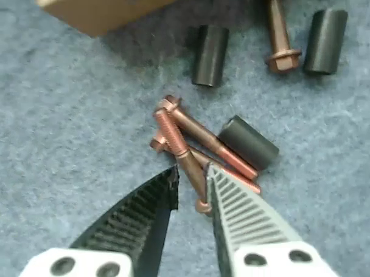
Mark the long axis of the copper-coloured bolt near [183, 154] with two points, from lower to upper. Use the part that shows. [209, 200] and [158, 109]
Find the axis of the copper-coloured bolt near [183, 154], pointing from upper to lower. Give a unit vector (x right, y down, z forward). x=0.46, y=0.83, z=0.31
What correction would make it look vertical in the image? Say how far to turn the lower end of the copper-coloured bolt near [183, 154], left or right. turn it left by 29 degrees
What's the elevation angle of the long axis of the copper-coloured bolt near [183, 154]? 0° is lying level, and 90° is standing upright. 15 degrees
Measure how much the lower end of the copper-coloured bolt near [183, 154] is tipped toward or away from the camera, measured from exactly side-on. away by 21 degrees
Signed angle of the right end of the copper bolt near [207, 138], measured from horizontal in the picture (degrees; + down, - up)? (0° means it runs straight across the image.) 39
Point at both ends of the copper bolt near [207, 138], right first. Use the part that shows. [255, 177] and [161, 101]
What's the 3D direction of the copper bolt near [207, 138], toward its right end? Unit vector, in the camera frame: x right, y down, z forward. x=0.78, y=0.63, z=0.06
